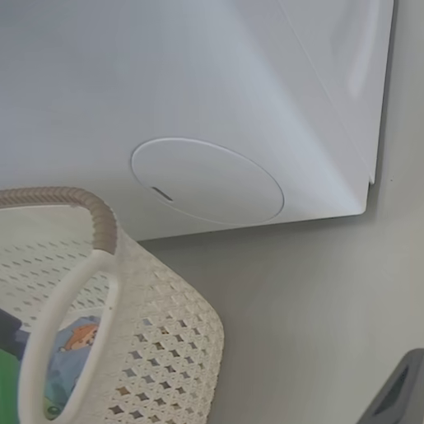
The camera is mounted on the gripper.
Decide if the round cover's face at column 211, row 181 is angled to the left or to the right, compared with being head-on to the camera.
left
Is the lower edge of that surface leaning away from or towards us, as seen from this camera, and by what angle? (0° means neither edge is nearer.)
54° away
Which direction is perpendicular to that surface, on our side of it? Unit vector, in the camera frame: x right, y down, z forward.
x=-0.25, y=0.82, z=-0.52
